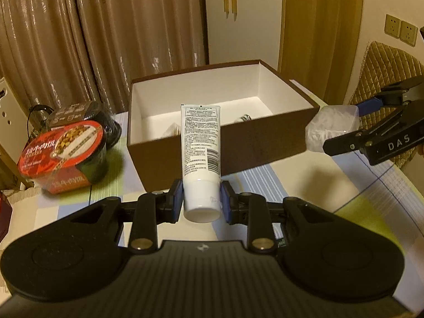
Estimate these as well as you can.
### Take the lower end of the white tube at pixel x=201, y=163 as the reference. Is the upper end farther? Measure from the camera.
Yes.

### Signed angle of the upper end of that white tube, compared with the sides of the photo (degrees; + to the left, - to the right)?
2

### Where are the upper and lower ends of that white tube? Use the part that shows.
x=199, y=104 and x=203, y=222

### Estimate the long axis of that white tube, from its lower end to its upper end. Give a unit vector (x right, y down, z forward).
x=-0.06, y=-0.77, z=0.64

